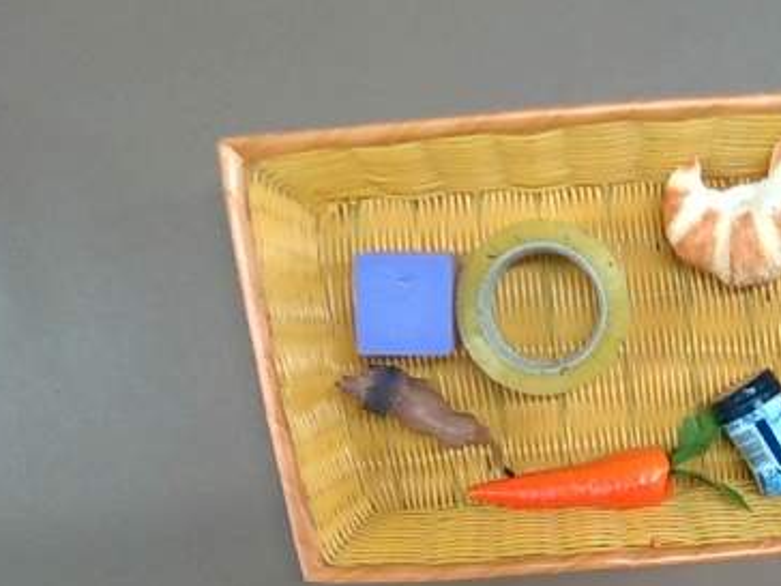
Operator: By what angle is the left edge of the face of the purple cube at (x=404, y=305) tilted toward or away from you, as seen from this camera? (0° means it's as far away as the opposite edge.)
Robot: Away by 7°
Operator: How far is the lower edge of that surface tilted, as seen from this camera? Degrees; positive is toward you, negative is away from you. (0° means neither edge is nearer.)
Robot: -1
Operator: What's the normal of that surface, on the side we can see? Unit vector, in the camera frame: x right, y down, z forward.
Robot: [-0.14, 0.01, -0.99]
